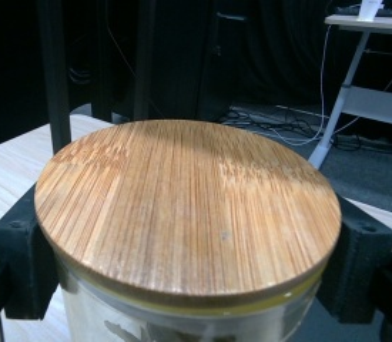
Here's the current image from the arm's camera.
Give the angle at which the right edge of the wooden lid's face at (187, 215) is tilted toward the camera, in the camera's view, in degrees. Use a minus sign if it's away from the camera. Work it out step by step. Normal (right, down, forward): [0.11, -0.84, -0.53]
Result: -9
